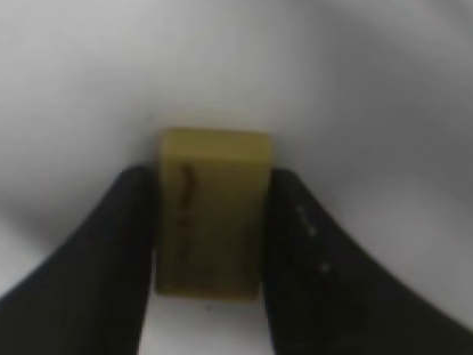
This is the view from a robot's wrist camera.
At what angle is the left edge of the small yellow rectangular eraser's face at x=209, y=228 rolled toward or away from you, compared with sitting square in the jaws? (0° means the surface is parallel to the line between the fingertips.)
Away by 3°.
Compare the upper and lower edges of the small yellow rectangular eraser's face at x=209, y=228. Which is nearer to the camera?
Upper.
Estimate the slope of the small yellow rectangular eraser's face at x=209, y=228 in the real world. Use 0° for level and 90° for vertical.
5°.
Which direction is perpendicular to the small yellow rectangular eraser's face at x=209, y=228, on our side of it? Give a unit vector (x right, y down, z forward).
(0.01, 0.41, -0.91)
